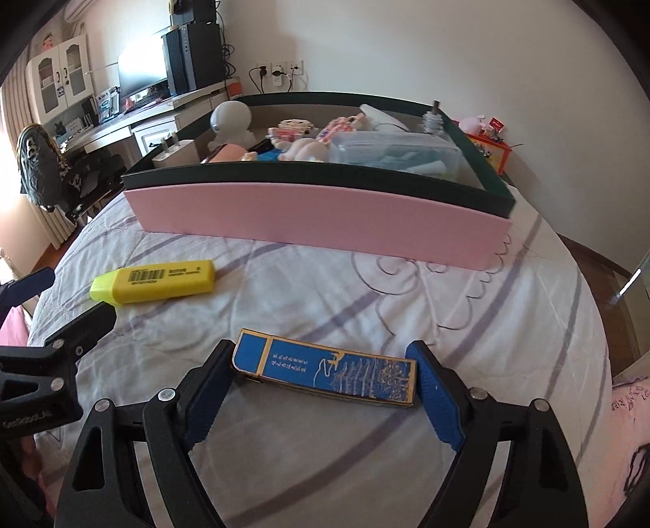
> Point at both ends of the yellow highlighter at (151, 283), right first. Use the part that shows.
(215, 274) and (90, 293)
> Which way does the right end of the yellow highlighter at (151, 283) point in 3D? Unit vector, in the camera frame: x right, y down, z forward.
x=0.97, y=-0.11, z=0.20
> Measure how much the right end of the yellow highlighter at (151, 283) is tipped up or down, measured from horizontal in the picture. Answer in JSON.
{"direction": "up", "degrees": 9}
